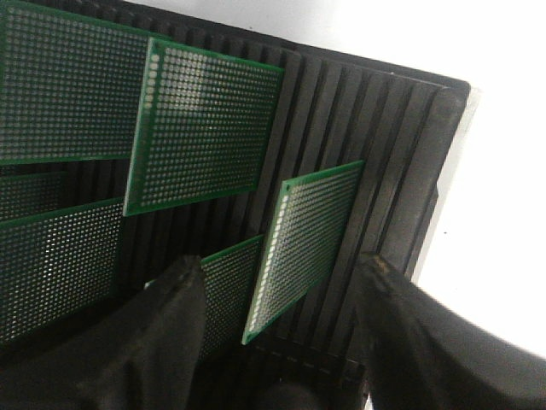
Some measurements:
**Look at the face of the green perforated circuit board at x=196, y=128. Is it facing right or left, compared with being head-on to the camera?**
right

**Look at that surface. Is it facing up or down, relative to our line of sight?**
down

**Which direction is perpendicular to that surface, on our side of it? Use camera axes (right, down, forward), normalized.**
[0.80, 0.36, -0.48]

